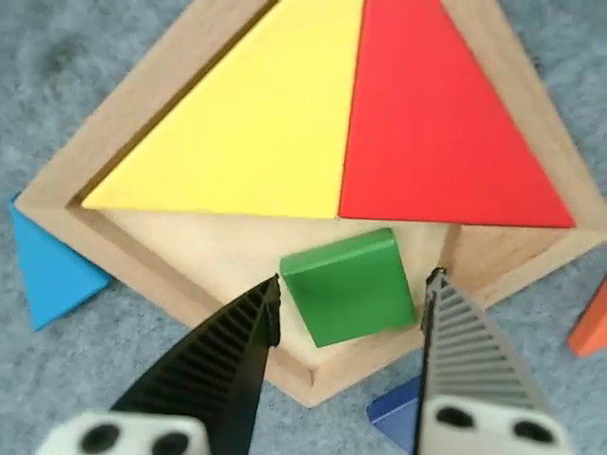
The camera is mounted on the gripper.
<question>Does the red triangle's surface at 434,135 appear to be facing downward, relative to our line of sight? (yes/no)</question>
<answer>Yes</answer>
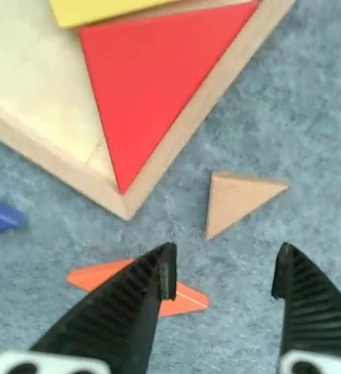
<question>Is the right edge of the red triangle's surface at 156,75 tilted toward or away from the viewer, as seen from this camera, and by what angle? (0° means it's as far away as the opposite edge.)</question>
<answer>Toward by 8 degrees</answer>
